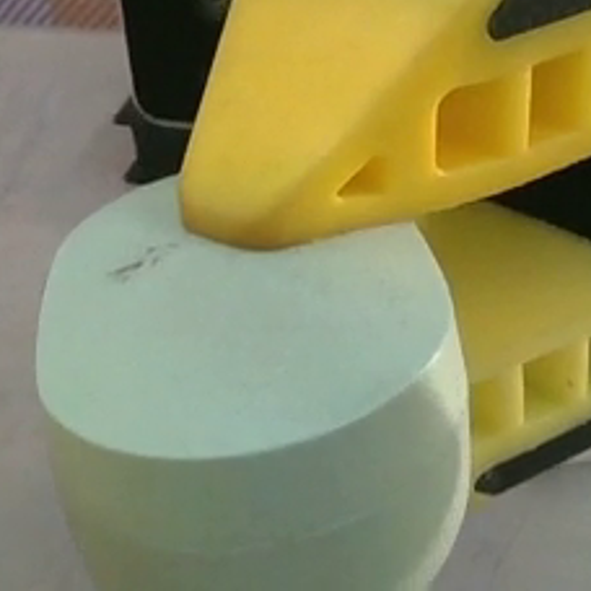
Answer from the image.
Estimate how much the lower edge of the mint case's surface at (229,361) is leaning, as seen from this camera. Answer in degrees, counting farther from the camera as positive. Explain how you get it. Normal (right, down, forward): [-0.08, -0.76, -0.64]
Result: -47
